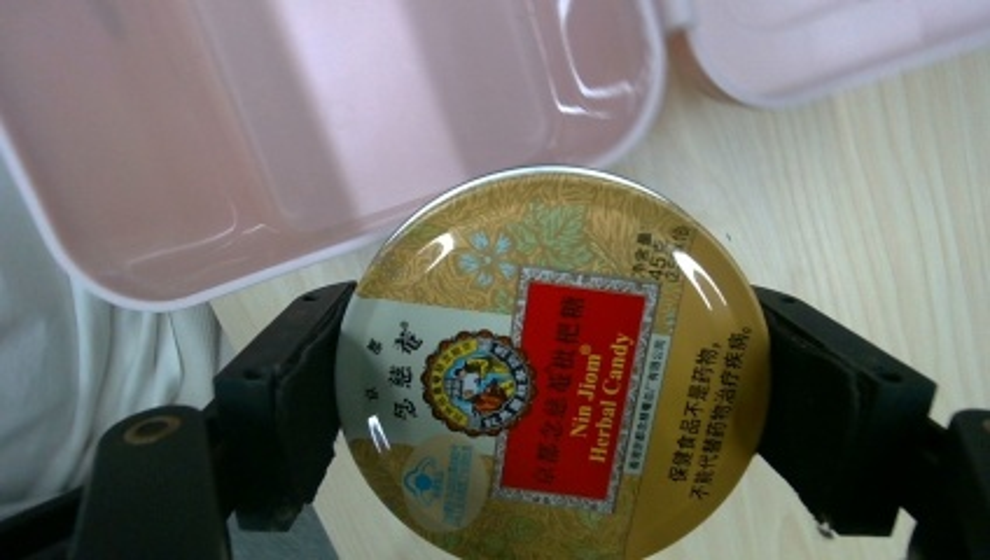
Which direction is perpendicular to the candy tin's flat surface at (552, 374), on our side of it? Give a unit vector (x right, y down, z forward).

[-0.06, 0.16, -0.99]

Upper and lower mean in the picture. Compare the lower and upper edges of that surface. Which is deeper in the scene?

lower

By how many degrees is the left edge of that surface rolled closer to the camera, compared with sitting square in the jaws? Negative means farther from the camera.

-4

